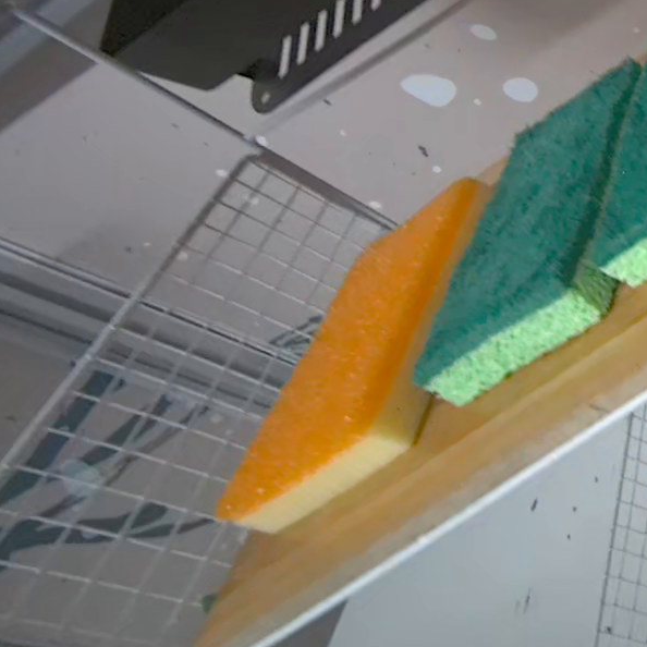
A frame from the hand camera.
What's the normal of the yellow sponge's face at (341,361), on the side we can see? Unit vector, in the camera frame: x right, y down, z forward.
x=-0.83, y=-0.48, z=-0.26
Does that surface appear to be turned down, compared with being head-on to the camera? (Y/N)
N
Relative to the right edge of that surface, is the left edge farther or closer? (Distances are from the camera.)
Farther.
